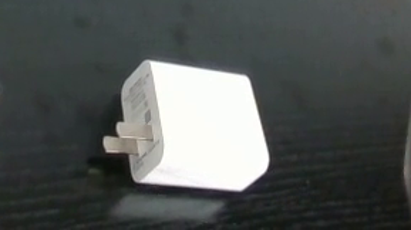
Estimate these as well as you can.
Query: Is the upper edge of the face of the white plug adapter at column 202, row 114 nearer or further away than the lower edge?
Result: further away
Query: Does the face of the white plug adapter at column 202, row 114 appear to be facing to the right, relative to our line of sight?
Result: yes
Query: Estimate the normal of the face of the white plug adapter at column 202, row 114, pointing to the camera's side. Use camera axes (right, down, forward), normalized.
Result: x=0.50, y=-0.46, z=-0.73
